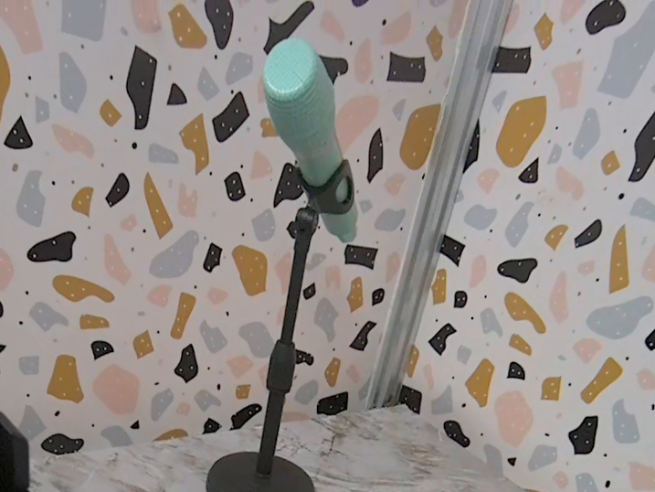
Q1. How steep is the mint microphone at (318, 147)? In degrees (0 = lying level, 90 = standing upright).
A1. 32 degrees

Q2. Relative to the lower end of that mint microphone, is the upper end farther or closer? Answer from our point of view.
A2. closer

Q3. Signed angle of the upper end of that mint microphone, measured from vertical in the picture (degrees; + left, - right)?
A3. 17

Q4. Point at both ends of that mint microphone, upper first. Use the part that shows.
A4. (284, 39) and (348, 243)

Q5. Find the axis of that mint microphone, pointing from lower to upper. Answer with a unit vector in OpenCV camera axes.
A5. [-0.20, -0.42, -0.89]

